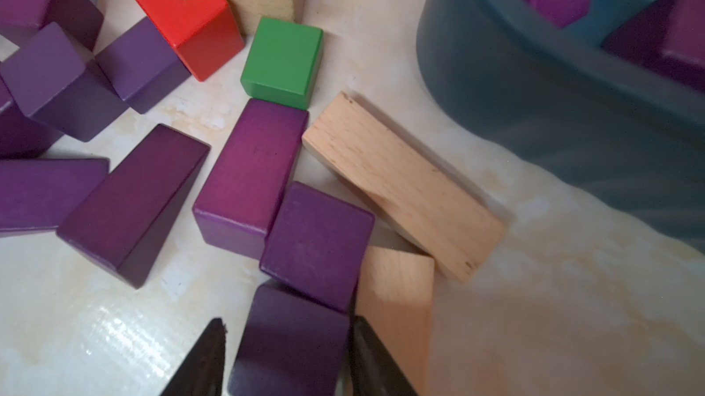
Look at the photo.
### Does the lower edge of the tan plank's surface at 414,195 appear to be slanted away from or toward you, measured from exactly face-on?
toward

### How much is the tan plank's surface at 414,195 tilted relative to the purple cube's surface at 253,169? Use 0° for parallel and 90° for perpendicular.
23°

